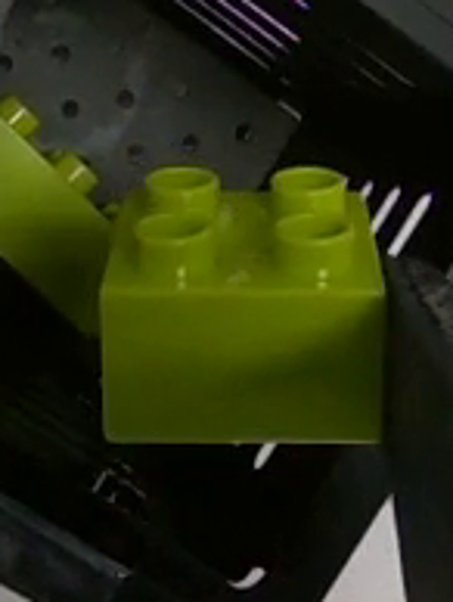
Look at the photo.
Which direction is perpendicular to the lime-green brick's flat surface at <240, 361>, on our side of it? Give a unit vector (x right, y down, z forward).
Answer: x=-0.02, y=0.42, z=-0.91
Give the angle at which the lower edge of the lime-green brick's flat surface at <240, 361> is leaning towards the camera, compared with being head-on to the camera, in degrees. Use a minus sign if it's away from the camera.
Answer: -28
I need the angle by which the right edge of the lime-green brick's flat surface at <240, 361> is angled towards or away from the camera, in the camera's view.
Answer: towards by 1 deg
